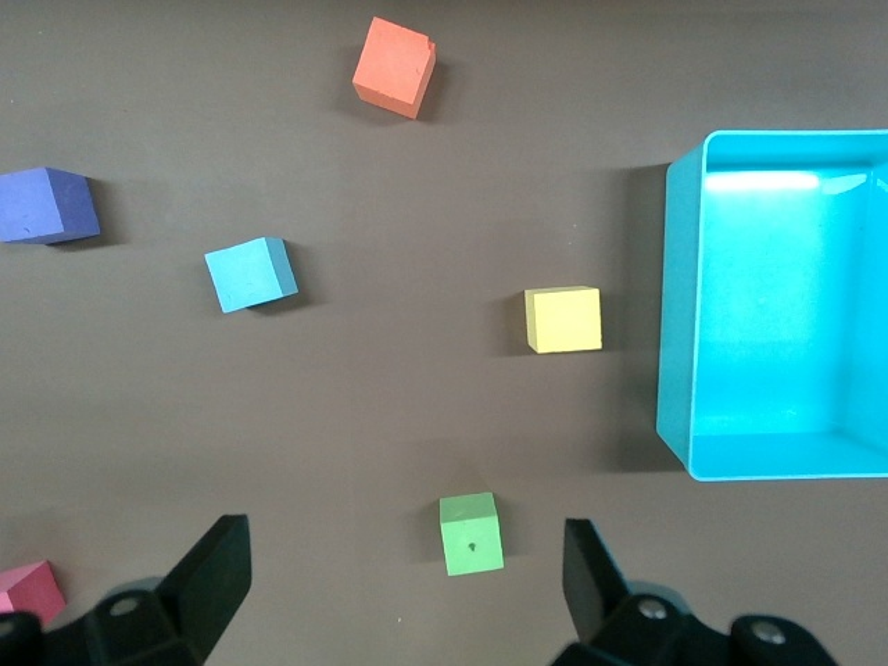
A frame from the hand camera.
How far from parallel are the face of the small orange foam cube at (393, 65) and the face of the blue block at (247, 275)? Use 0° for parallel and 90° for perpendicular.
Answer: 3 degrees
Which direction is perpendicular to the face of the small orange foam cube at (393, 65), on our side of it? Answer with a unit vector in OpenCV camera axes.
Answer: [0.01, 0.15, -0.99]
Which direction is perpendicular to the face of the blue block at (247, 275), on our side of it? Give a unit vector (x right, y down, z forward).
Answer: [-0.02, 0.12, -0.99]
